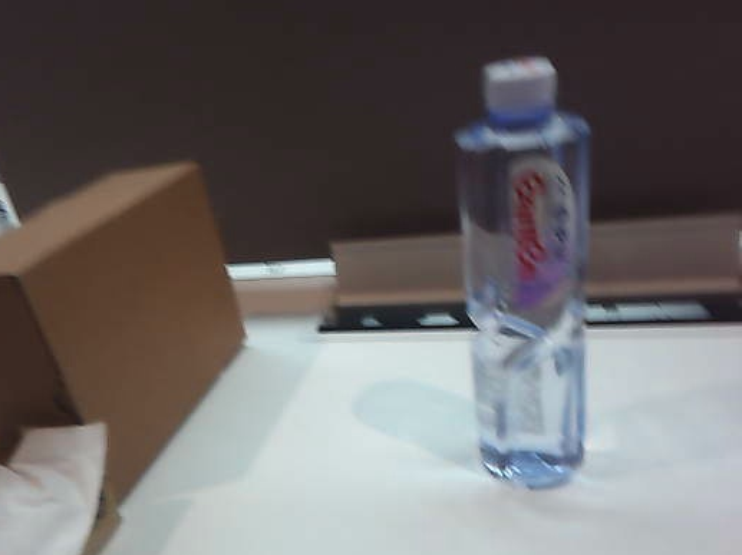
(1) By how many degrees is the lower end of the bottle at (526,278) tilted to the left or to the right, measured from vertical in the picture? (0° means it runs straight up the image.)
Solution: 3° right
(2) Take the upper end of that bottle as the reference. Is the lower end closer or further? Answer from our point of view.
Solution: further
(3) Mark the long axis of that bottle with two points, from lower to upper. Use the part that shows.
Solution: (536,487) and (516,58)
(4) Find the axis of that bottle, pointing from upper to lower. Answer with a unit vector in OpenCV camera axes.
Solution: (0.15, 0.91, 0.39)
